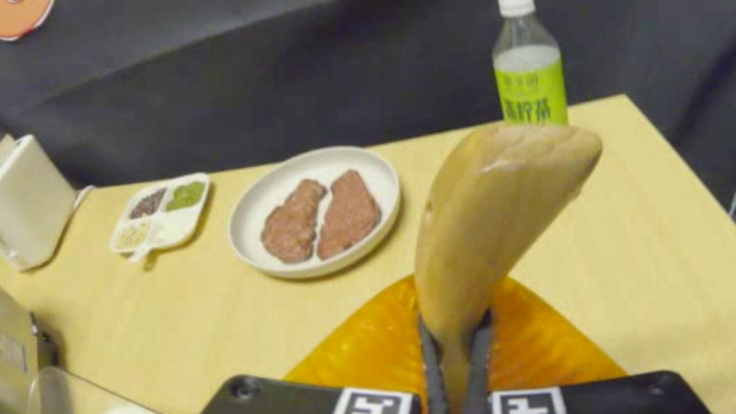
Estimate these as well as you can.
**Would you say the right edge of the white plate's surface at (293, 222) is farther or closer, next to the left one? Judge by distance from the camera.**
closer

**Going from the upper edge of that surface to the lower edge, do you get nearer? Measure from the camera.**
yes

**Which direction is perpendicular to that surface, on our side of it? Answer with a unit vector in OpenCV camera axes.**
x=-0.35, y=-0.68, z=-0.65

